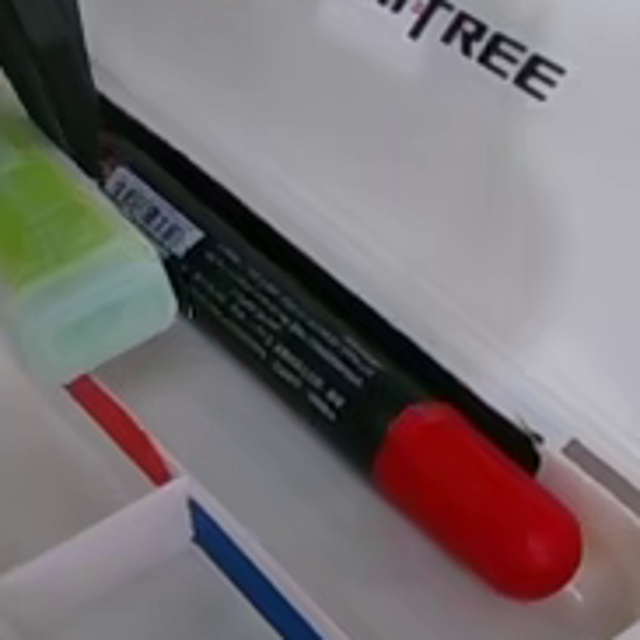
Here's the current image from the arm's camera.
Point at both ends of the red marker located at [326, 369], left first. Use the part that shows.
[92, 158] and [565, 586]
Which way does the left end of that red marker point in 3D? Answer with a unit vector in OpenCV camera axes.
(-0.63, -0.55, 0.55)
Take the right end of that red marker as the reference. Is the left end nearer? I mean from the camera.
no
